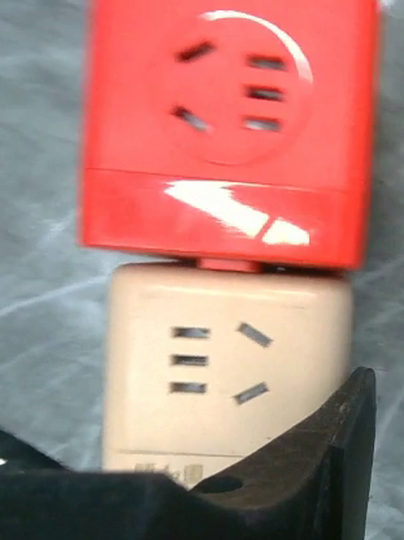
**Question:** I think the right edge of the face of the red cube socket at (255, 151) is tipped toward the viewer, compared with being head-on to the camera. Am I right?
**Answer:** Yes.

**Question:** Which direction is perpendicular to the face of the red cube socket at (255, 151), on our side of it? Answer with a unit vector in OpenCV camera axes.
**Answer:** x=-0.24, y=0.01, z=-0.97

